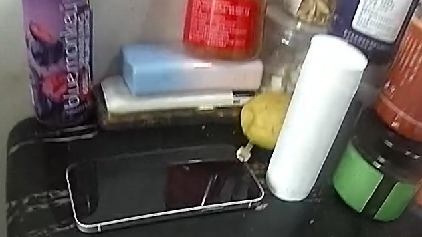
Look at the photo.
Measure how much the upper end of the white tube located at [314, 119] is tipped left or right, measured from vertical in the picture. 21 deg right
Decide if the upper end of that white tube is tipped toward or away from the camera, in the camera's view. toward
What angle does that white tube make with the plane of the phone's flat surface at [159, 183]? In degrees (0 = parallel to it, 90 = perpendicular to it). 89 deg
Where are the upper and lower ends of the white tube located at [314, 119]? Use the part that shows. [343, 40] and [281, 199]
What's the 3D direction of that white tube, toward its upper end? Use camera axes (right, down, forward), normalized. (0.16, -0.82, -0.54)
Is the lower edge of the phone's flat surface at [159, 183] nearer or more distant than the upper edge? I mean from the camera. nearer
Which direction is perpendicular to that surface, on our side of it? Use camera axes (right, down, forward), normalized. (0.15, -0.84, -0.53)
